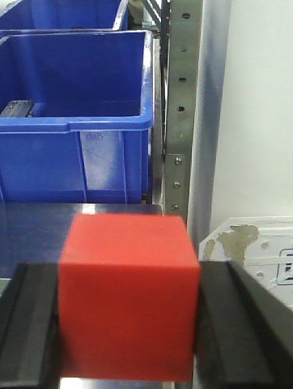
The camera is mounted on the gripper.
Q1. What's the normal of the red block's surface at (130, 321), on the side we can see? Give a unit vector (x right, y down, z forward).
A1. x=0.10, y=0.47, z=-0.88

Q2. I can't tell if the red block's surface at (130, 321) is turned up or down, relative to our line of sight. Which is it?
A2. Down

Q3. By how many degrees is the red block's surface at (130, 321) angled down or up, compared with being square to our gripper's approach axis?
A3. 5° down

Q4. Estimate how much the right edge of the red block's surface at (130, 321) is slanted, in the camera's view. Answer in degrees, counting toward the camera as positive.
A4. -5

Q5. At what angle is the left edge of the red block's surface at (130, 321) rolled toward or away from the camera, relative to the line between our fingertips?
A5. 3° toward

